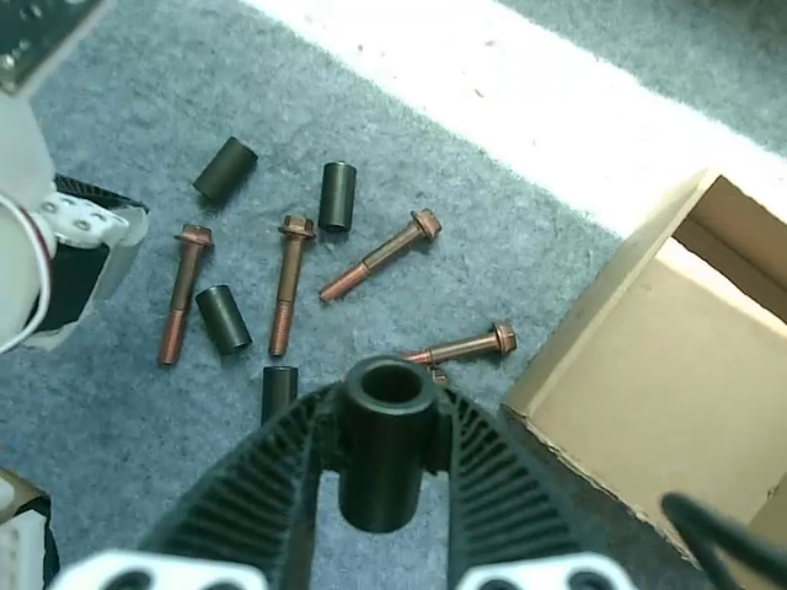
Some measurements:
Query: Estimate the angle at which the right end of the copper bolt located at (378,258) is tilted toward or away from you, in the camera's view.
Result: Toward by 1°
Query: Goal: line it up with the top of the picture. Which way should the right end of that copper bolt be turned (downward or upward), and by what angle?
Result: Turn it down by 36°
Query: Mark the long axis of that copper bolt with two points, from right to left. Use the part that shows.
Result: (435,216) and (321,300)
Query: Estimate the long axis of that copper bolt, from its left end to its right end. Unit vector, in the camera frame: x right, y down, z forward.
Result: (0.80, -0.59, -0.04)
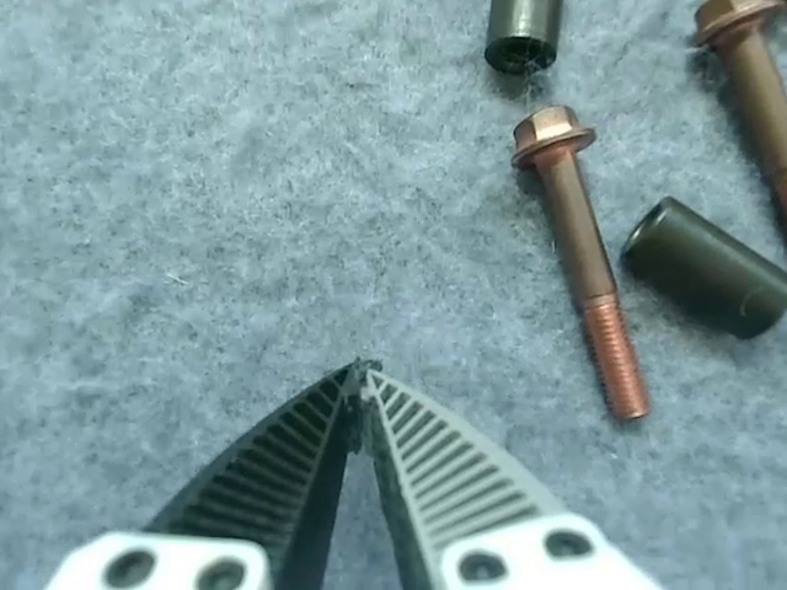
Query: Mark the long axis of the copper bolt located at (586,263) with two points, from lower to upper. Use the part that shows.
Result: (631,419) and (543,110)
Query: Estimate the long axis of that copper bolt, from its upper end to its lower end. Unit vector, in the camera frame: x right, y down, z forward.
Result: (0.27, 0.96, -0.01)
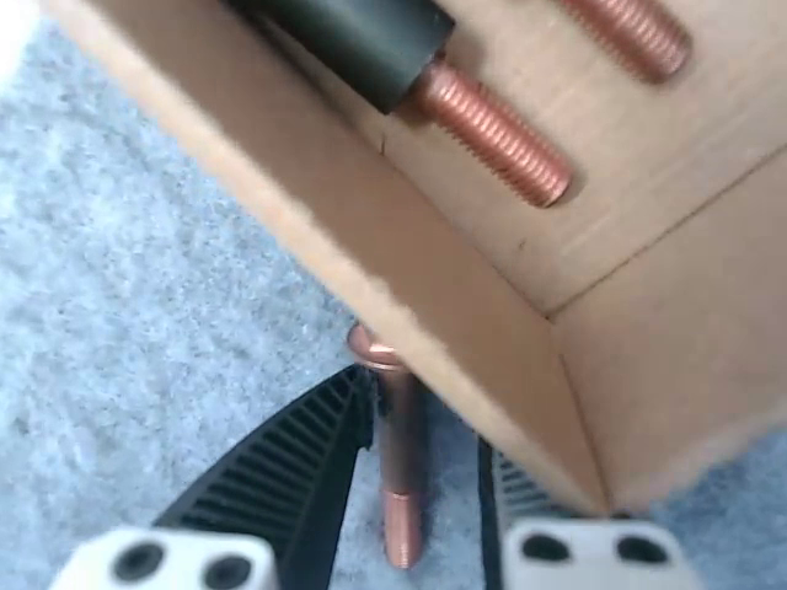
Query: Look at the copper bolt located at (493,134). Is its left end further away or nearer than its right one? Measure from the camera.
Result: Nearer
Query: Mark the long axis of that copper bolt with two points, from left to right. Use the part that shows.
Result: (422,72) and (563,194)
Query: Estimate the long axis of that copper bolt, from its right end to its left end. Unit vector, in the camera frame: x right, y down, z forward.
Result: (-0.79, -0.56, -0.26)
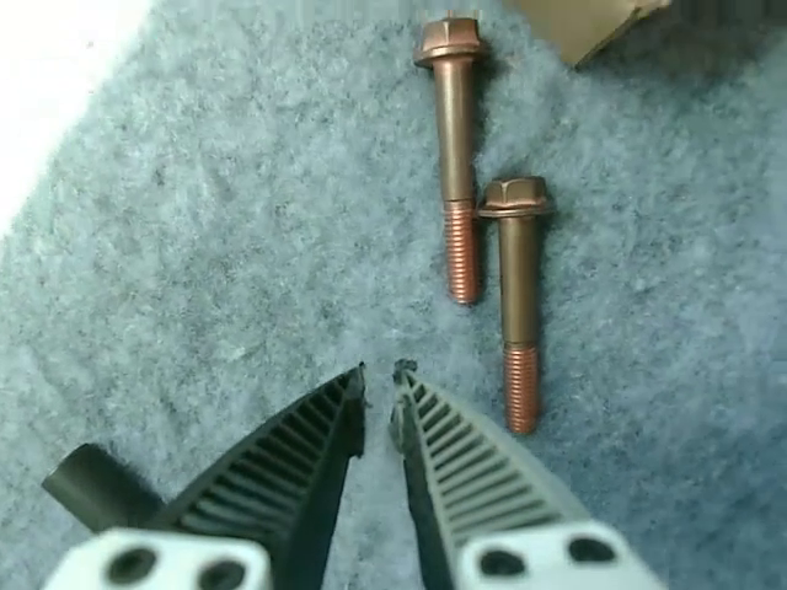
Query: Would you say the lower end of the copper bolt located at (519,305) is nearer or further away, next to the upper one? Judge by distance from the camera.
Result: Further away
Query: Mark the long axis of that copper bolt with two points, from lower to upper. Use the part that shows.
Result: (522,433) and (516,178)
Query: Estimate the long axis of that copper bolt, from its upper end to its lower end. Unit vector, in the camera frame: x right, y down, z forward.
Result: (0.09, 0.96, 0.28)
